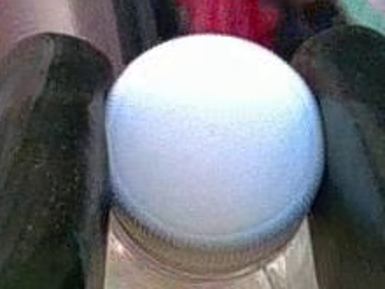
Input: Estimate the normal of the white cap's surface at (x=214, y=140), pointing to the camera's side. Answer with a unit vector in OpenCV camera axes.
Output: [-0.05, -0.36, -0.93]
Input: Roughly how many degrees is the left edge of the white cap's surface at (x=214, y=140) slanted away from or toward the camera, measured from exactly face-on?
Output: away by 2°
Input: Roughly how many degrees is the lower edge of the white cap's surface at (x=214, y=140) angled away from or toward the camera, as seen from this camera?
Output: toward by 21°
